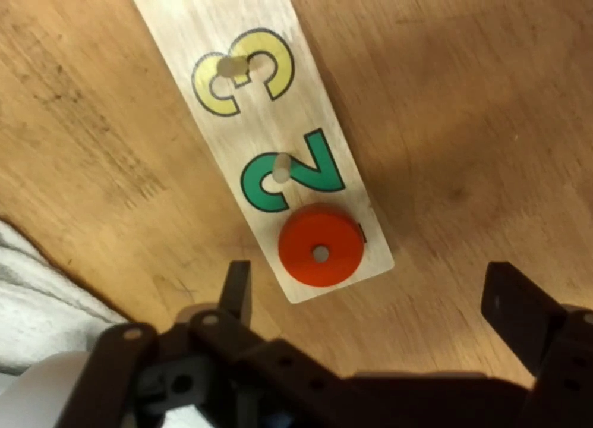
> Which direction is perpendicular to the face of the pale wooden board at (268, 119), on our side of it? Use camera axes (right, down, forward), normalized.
(-0.09, 0.36, -0.93)
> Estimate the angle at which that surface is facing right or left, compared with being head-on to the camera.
Left by 9°
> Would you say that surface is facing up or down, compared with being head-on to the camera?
Down
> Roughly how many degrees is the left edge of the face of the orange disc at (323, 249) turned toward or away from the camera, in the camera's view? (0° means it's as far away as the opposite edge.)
Away by 2°
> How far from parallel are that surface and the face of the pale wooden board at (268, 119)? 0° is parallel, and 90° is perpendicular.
3°
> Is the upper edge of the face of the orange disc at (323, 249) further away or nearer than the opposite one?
Nearer
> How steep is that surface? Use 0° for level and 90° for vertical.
4°
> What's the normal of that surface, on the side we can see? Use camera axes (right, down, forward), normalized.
(-0.09, 0.40, -0.91)
